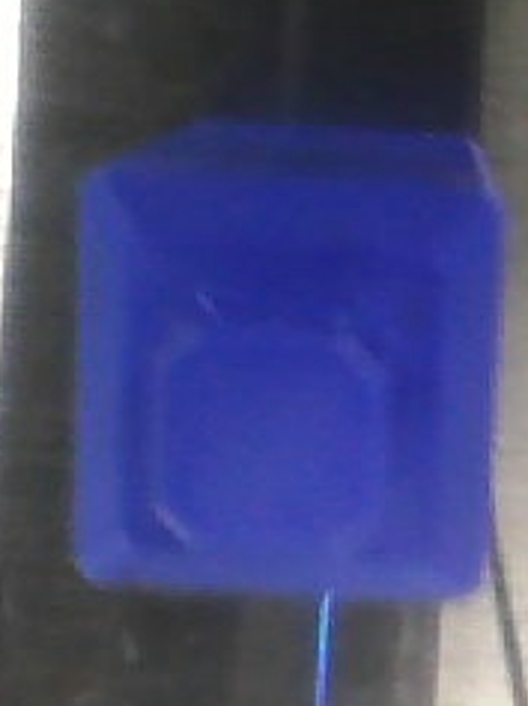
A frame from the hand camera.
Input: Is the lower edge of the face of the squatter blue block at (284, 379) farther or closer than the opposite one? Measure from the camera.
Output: farther
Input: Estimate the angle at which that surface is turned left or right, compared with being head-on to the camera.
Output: left by 4°
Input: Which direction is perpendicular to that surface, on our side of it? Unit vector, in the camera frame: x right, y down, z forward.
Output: [-0.07, 0.27, -0.96]
